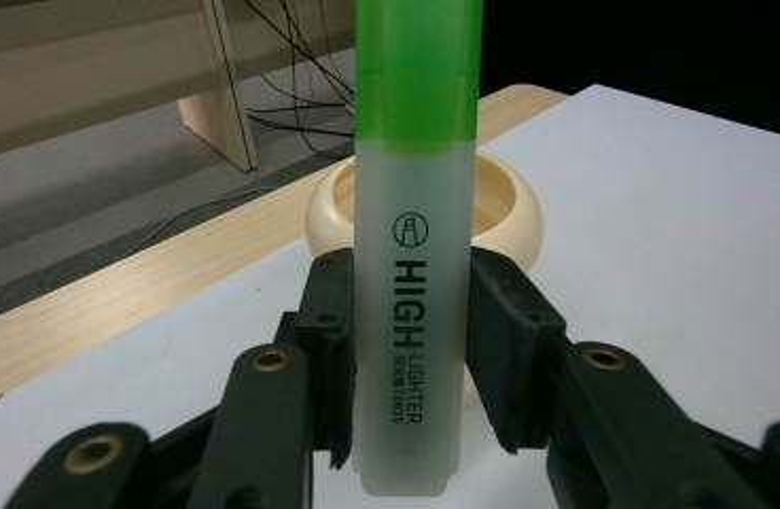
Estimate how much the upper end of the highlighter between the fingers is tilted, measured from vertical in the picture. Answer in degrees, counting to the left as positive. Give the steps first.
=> Ends: upper [423, 0]; lower [403, 497]
Result: -2
